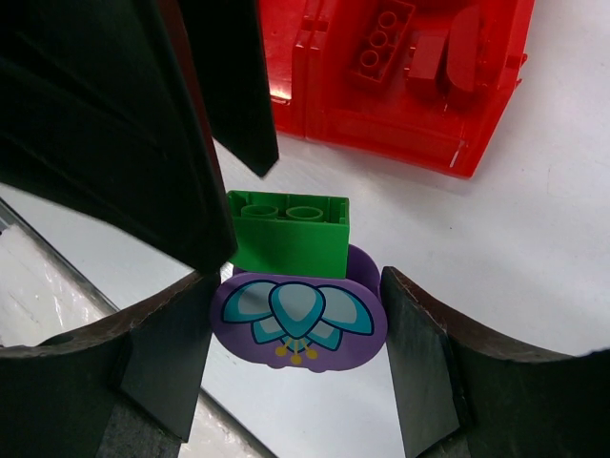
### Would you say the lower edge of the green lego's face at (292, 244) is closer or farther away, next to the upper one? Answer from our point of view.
Farther away.

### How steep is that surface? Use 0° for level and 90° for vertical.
27°.

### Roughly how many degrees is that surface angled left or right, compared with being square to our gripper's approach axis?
7° left.

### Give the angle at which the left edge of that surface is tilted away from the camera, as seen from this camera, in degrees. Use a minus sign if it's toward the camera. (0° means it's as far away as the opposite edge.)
11

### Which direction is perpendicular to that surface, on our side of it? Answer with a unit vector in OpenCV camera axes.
x=-0.14, y=0.38, z=-0.91

